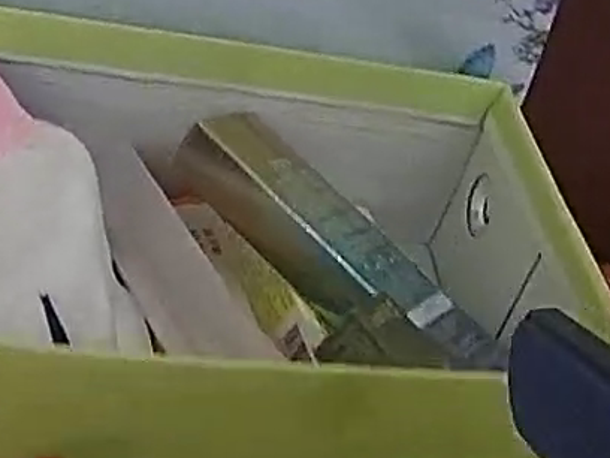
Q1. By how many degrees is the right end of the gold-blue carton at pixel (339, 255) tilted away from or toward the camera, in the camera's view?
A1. Toward by 18 deg.

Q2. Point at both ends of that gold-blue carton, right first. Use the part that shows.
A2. (485, 385) and (194, 124)

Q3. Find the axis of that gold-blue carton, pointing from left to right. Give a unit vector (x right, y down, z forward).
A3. [0.70, 0.63, -0.33]

